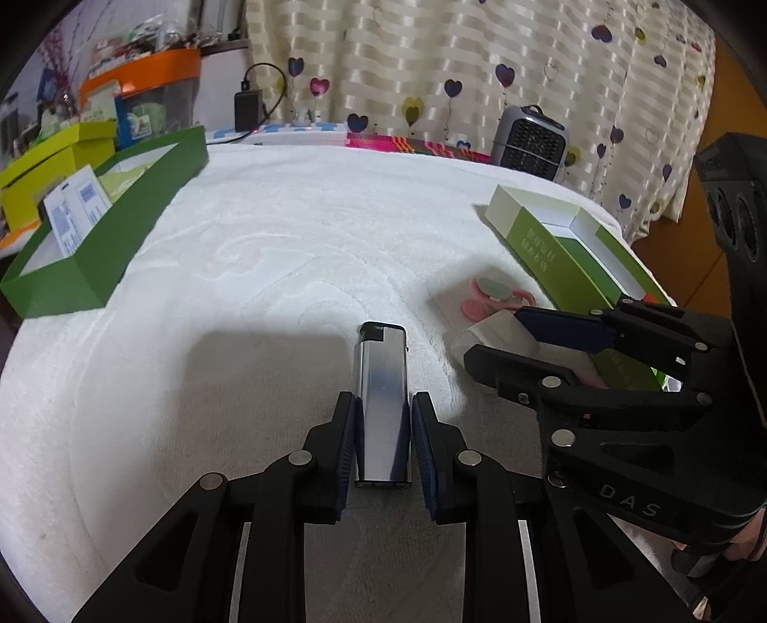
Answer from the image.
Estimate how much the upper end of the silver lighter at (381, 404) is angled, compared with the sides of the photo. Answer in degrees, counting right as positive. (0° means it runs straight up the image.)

-1

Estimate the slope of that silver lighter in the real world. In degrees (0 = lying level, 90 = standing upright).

0 deg

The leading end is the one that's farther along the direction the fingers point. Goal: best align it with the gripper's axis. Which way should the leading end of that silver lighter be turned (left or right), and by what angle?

turn it 1 deg right

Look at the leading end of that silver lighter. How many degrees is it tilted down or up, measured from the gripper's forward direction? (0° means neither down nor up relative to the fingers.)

36 deg up

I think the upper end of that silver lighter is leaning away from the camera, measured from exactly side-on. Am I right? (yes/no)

yes

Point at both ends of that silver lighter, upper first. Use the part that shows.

(380, 321) and (383, 486)

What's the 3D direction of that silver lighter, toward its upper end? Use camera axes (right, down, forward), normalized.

[-0.02, -0.75, 0.66]

